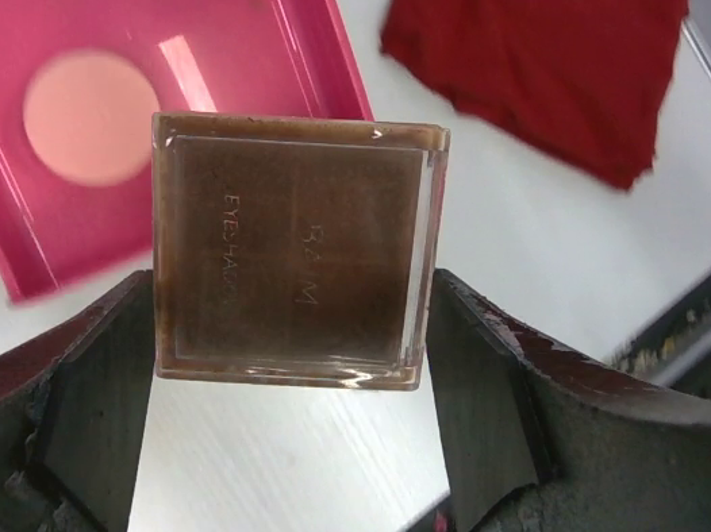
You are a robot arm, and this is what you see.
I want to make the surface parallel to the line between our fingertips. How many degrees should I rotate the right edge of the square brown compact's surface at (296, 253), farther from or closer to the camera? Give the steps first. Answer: Normal (right, down, forward): [0.11, 0.35, -0.93]
Line between the fingertips: [1.00, -0.01, 0.09]
Result: turn it closer to the camera by 1°
